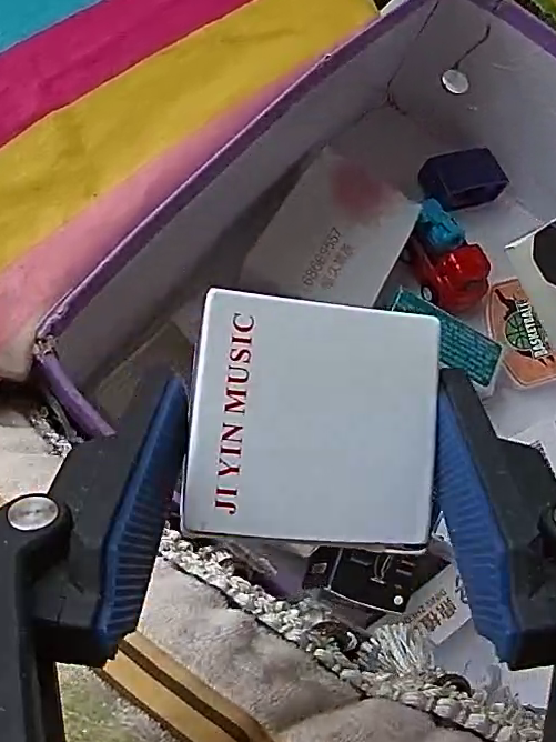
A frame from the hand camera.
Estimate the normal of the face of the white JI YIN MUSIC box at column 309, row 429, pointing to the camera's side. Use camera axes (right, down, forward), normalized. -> [0.16, -0.15, -0.98]
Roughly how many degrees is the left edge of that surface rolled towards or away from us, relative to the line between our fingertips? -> 10 degrees towards
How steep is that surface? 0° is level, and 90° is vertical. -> 10 degrees
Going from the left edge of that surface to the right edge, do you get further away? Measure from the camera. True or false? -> true
